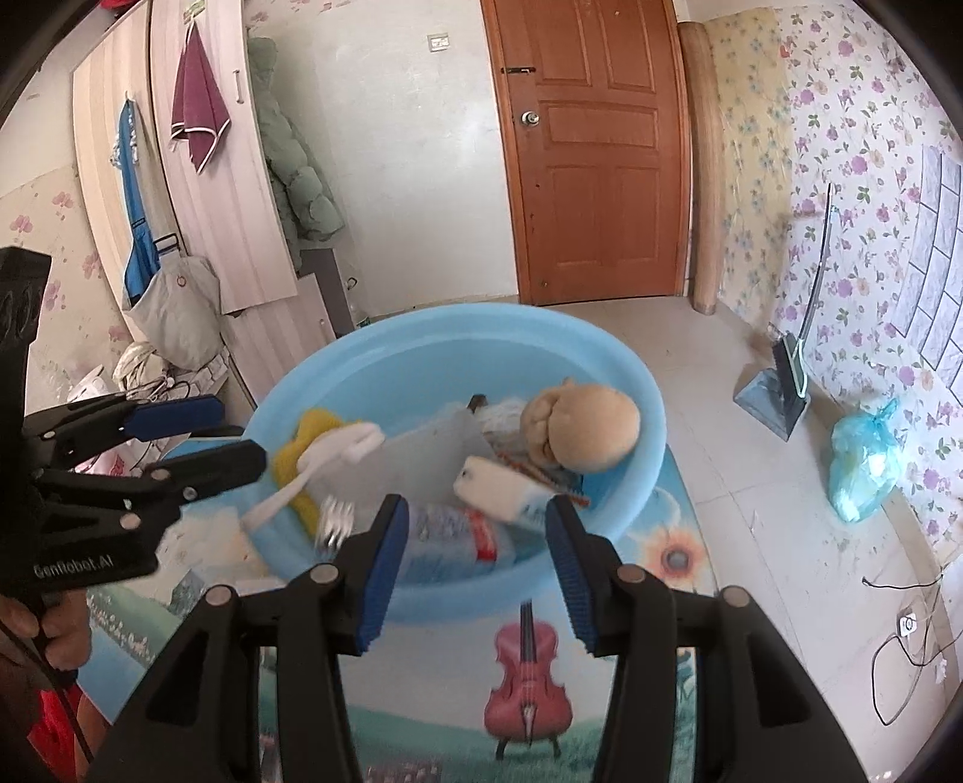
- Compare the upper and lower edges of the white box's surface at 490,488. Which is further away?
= the upper edge
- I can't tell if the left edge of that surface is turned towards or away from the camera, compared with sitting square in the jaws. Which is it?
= away from the camera
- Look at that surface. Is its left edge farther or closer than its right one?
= farther
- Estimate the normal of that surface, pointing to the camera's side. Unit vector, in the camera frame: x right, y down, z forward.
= (-0.53, -0.55, -0.64)
